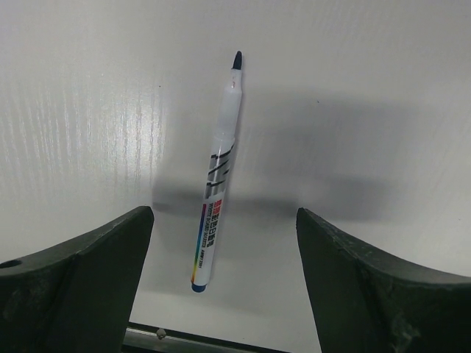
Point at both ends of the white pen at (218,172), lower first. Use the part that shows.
(197,292) and (240,51)

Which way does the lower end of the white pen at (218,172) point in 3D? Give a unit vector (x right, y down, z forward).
[-0.19, 0.90, 0.40]

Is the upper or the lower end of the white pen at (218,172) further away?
lower

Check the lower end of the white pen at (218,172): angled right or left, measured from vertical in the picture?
left

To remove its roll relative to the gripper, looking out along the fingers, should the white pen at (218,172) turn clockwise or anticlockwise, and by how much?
turn it 12° anticlockwise

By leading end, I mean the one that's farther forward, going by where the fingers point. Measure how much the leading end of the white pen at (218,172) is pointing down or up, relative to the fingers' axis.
64° up

